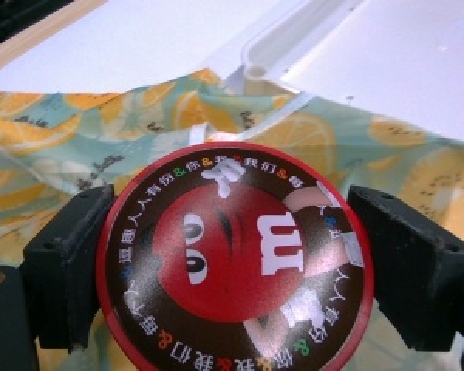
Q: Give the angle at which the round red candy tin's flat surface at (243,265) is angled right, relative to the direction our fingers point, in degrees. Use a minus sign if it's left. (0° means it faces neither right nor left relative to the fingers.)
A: 1
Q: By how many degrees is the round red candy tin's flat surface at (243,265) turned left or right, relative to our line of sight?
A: 8° right
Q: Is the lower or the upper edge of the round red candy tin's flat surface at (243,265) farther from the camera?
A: upper
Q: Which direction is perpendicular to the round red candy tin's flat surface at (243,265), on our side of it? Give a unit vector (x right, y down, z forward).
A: (0.10, -0.40, -0.91)
